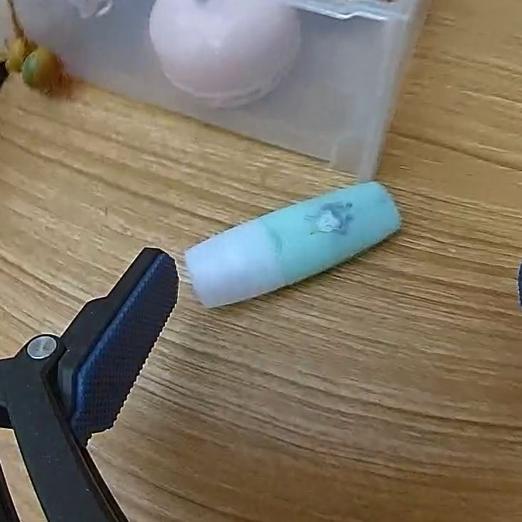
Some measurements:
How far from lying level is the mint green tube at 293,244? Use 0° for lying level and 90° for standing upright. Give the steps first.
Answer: Ends: left 191,282; right 394,201
Axis, right to left (right, down, forward): [-0.92, 0.37, -0.07]
Up: [-0.08, -0.39, -0.92]
Result: 1 degree.
